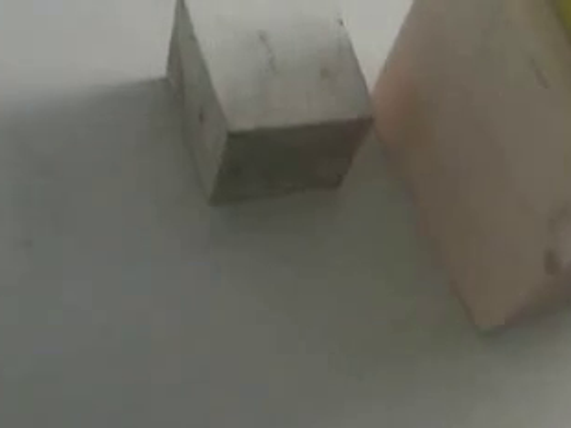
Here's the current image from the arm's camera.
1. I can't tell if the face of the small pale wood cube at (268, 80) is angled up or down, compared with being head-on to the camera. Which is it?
Up
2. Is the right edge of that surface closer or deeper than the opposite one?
Deeper
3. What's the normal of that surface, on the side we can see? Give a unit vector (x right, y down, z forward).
(0.19, -0.43, -0.88)
